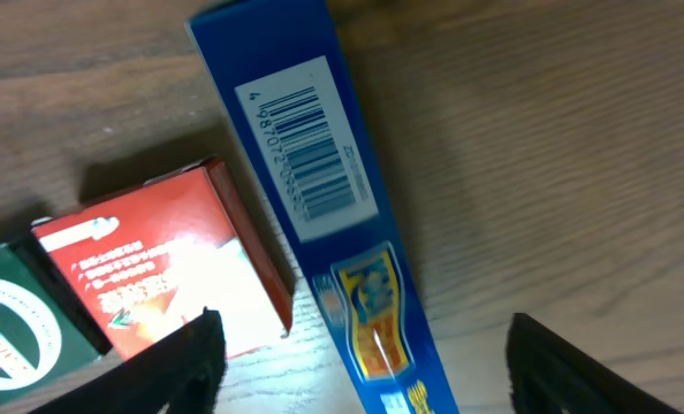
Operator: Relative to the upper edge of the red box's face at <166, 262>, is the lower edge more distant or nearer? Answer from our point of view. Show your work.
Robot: Normal (right, down, forward): x=0.09, y=0.30, z=-0.95
Result: More distant
